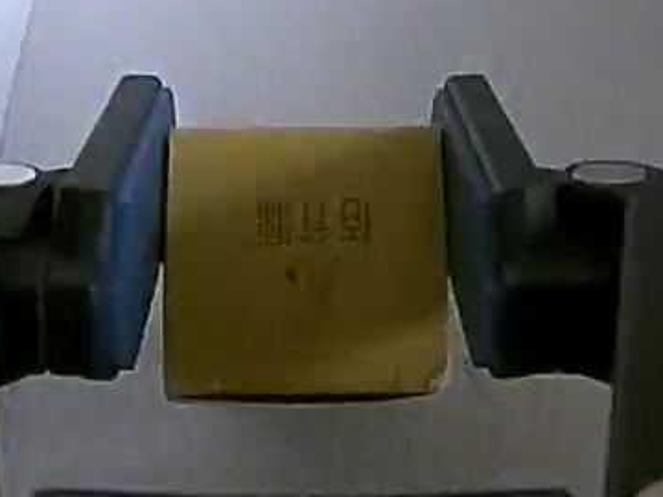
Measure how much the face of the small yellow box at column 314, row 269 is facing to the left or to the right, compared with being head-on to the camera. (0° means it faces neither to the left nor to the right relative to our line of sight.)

To the right by 4 degrees

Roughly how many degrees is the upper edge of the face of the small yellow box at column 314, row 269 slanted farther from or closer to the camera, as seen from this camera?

Farther from the camera by 3 degrees

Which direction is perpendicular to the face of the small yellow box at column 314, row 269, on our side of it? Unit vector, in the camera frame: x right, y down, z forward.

[0.09, -0.08, -0.99]

